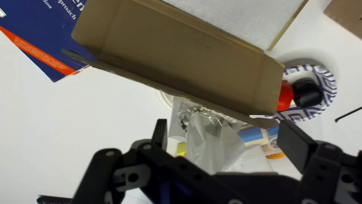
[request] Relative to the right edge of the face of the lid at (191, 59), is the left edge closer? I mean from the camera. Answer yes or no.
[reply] yes
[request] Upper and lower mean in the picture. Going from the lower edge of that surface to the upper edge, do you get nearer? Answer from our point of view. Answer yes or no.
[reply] no
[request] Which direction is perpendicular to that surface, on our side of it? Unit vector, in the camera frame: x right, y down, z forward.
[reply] x=0.24, y=-0.12, z=-0.96
